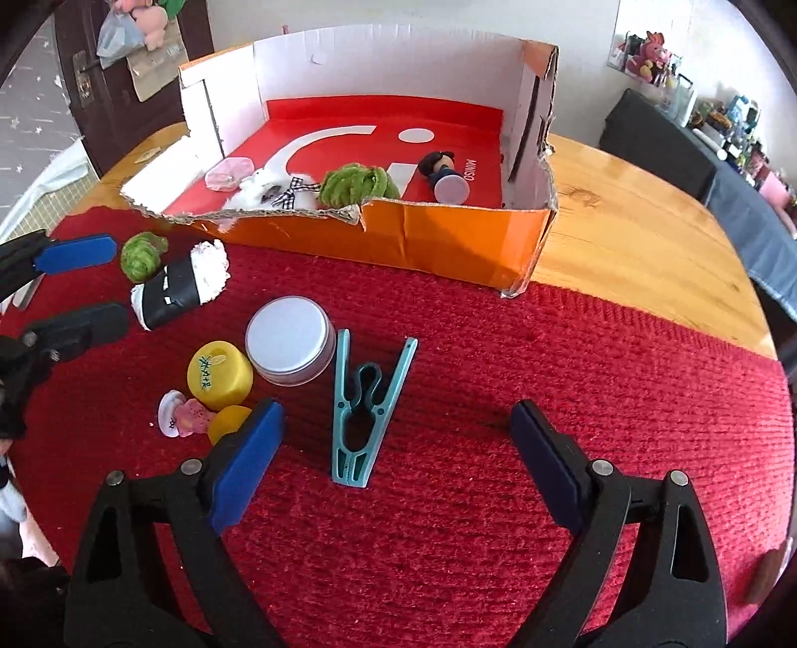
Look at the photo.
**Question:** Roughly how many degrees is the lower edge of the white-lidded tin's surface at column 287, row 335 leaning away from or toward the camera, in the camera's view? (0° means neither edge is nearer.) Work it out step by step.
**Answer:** Normal (right, down, forward): x=-0.01, y=-0.50, z=-0.87
Result: toward by 29°

